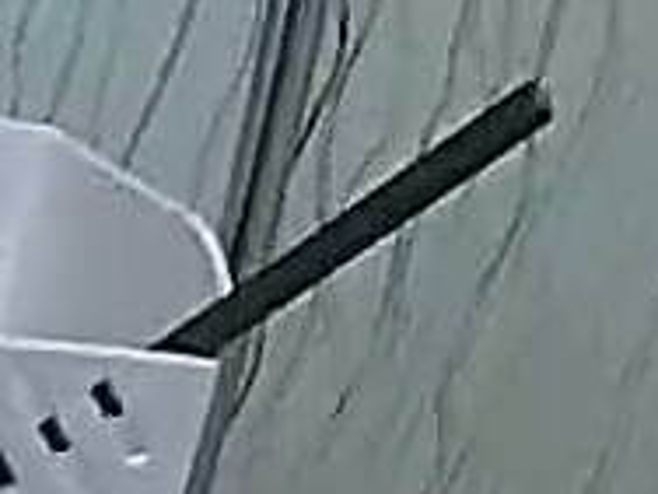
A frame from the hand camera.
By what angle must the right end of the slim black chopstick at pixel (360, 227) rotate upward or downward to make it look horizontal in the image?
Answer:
turn it downward by 35°
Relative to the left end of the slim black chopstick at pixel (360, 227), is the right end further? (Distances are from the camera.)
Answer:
no
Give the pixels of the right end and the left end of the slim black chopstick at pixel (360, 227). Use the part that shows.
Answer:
(548, 93) and (169, 359)
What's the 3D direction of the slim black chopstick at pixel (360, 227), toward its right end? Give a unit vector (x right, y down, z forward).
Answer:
(0.81, -0.54, -0.24)
